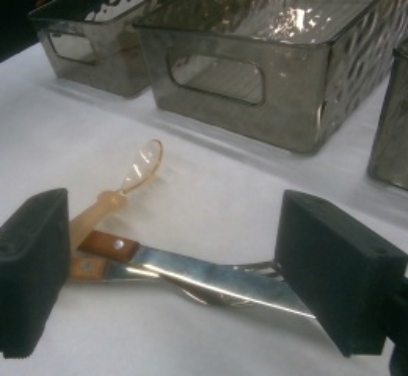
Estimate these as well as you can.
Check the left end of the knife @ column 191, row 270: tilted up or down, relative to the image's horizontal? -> Up
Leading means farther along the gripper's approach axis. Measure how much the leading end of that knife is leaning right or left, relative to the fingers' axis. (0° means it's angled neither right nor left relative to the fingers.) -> 63° left
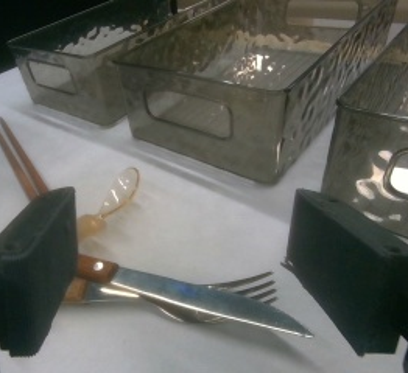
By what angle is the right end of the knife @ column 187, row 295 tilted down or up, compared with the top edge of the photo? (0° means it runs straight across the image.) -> 15° down
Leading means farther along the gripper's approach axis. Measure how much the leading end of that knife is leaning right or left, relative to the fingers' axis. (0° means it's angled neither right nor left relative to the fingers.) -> 69° left
